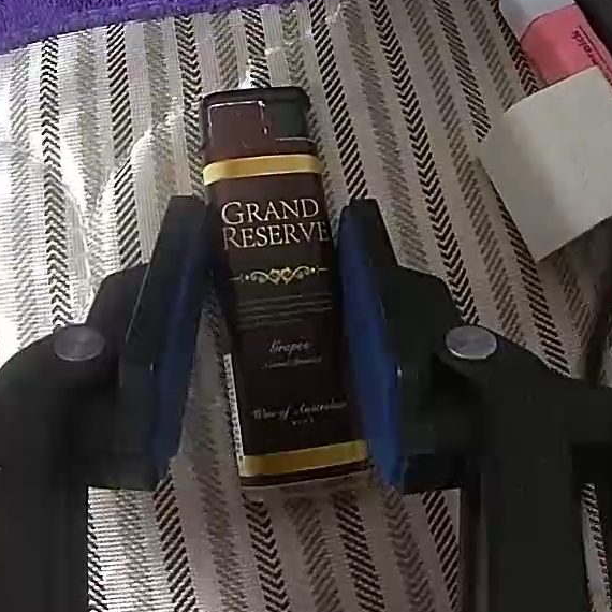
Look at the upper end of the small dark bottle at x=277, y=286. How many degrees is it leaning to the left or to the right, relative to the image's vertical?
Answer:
7 degrees left
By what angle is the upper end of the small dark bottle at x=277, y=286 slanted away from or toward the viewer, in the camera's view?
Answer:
12 degrees away
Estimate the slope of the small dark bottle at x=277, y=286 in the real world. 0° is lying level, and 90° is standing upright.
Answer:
1 degree
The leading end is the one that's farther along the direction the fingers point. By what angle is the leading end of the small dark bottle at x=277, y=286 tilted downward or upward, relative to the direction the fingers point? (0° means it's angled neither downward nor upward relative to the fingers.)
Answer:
43 degrees up
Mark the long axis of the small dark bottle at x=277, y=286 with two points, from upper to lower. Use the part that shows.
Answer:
x=253, y=88 and x=301, y=483
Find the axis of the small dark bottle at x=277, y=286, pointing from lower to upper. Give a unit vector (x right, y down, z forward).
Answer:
[-0.13, -0.98, 0.16]
